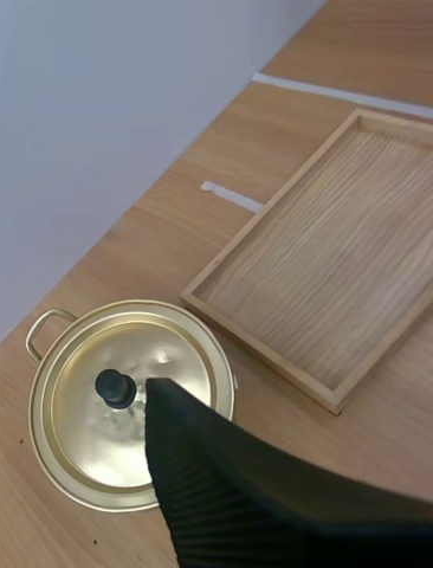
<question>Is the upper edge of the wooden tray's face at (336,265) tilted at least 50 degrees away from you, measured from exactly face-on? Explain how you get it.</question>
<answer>Normal (right, down, forward): [-0.20, -0.49, -0.85]
Result: nope</answer>
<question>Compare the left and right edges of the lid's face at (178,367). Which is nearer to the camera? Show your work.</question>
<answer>Normal (right, down, forward): [-0.20, -0.49, -0.85]
Result: right</answer>
